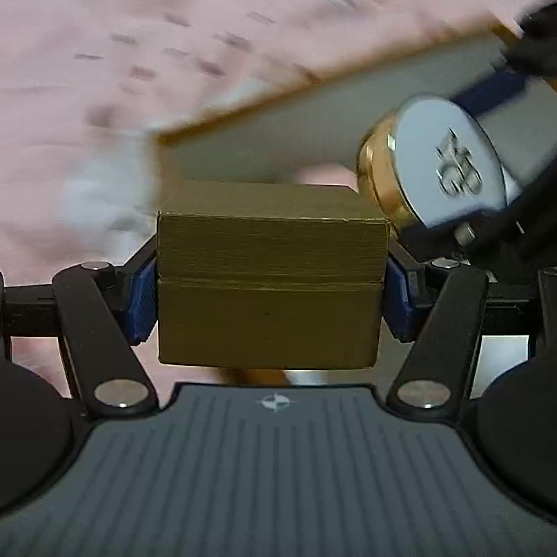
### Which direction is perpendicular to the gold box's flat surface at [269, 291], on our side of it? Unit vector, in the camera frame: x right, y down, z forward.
(0.04, 0.39, -0.92)

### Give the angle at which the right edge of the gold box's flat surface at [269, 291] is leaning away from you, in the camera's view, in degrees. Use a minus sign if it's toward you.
1

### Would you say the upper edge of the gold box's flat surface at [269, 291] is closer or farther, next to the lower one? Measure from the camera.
Closer.

